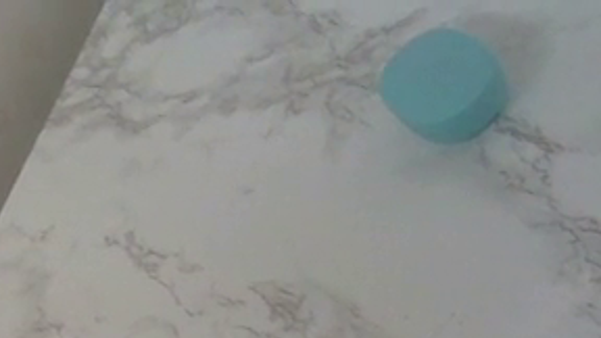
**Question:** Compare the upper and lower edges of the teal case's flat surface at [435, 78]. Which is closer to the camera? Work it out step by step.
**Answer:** Normal (right, down, forward): (-0.50, -0.49, -0.72)
Result: Lower.

